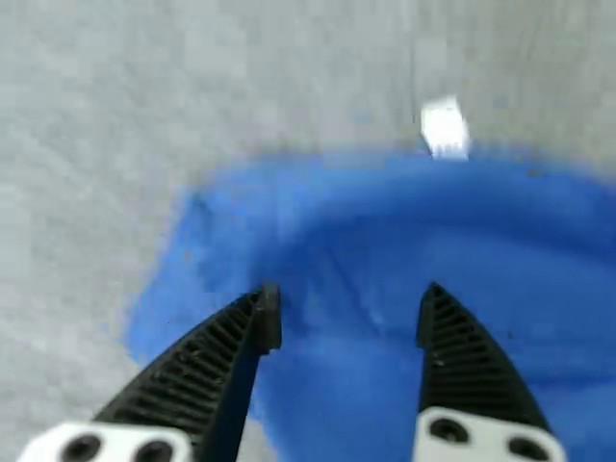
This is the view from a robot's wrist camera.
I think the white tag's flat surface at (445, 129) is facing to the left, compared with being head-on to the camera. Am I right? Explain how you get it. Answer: Normal (right, down, forward): [0.08, 0.05, -1.00]
Result: No.
